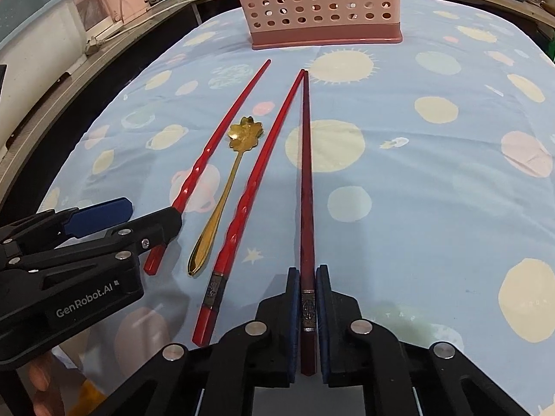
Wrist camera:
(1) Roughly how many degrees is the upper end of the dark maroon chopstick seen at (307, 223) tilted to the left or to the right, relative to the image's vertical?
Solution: 1 degree to the left.
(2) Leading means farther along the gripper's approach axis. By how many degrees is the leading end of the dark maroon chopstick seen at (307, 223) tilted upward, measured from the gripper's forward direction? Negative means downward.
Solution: 42
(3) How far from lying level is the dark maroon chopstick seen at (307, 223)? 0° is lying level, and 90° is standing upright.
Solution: 1 degree.
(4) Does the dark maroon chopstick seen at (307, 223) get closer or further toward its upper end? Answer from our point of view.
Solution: Further.
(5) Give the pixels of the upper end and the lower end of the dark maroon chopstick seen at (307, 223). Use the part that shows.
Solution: (305, 71) and (309, 375)
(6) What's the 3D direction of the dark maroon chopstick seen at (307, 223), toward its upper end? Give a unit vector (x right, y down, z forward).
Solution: [0.05, -0.83, 0.55]
